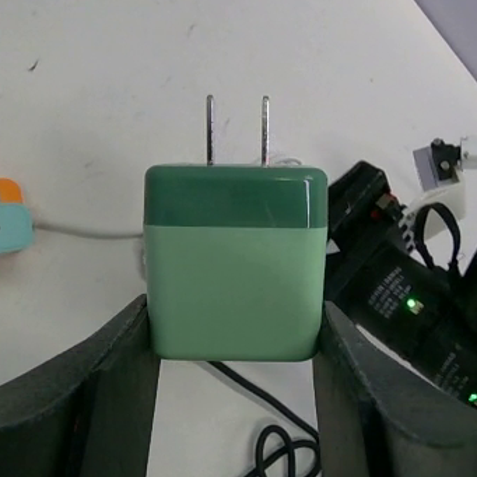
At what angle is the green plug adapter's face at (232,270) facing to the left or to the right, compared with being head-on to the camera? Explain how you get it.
Normal (right, down, forward): (-0.05, 0.23, -0.97)
Result: left by 3°
